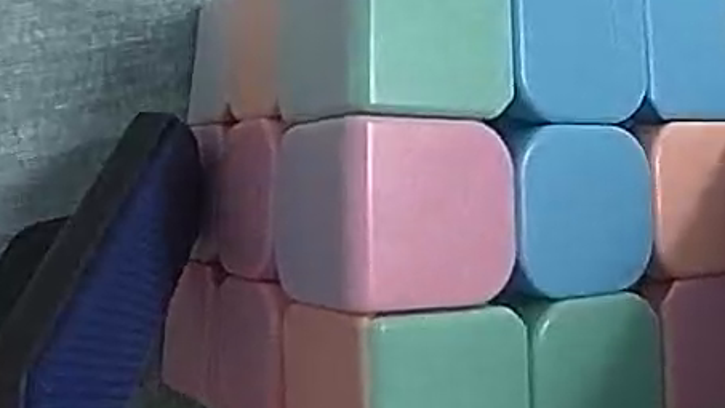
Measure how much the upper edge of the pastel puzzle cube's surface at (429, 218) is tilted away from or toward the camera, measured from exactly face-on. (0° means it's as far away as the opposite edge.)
1° toward
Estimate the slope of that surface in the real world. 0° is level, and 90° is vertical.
0°
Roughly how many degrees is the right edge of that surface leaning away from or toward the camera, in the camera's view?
31° away
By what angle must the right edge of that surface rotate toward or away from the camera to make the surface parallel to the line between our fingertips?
turn it 32° toward the camera
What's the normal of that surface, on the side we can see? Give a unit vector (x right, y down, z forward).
[0.45, 0.01, -0.89]
